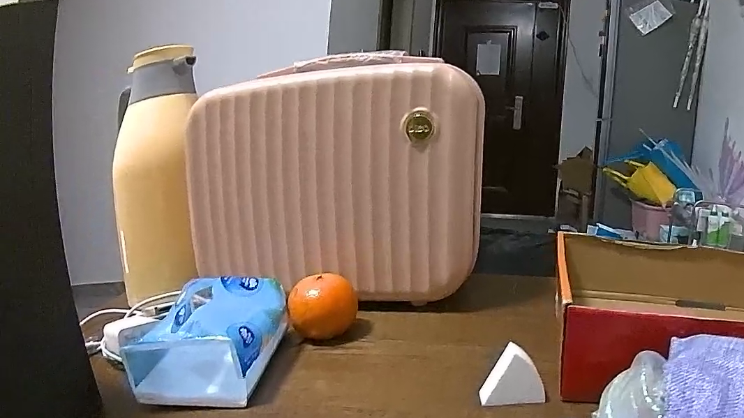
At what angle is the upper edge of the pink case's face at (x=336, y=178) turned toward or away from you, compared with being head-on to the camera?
7° toward

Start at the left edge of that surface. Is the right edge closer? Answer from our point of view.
yes

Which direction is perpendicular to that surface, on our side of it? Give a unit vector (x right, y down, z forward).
(-0.27, 0.17, -0.95)

